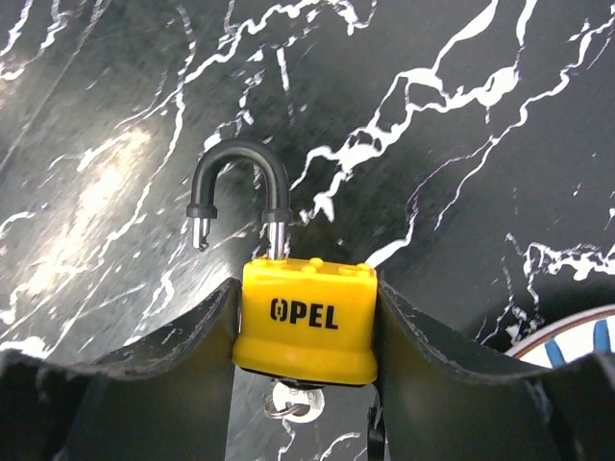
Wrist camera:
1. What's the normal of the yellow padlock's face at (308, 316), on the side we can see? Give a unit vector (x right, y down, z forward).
(-0.11, 0.02, -0.99)
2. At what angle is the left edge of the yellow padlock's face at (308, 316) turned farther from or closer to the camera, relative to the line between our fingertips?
Farther from the camera by 5 degrees.
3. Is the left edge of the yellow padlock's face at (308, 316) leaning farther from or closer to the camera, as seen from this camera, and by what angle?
Farther from the camera by 6 degrees.
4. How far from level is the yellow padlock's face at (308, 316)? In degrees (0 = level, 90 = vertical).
11 degrees.
